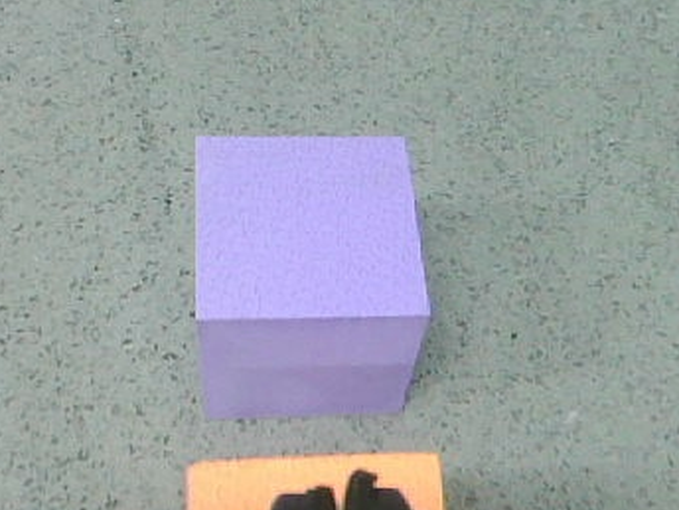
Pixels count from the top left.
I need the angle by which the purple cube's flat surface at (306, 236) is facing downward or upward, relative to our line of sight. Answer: 36° up
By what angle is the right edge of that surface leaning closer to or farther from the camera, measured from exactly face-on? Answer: 2° farther
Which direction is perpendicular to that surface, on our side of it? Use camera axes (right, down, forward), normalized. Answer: [0.05, -0.57, -0.82]
